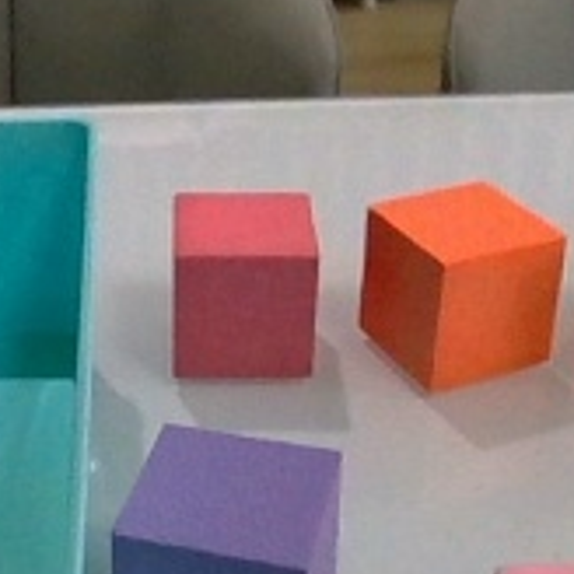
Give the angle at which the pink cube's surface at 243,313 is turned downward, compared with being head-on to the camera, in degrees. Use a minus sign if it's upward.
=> 32
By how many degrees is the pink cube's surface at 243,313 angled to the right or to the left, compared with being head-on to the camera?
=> right by 3°
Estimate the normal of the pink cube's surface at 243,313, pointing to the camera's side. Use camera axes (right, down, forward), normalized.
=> [0.08, 0.51, -0.86]
